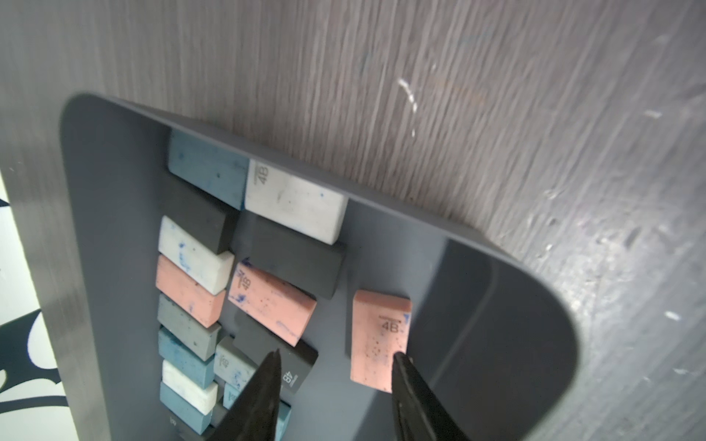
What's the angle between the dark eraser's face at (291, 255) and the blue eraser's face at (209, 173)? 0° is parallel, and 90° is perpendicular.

3 deg.

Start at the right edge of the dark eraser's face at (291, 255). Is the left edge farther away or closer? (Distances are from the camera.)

Farther away.

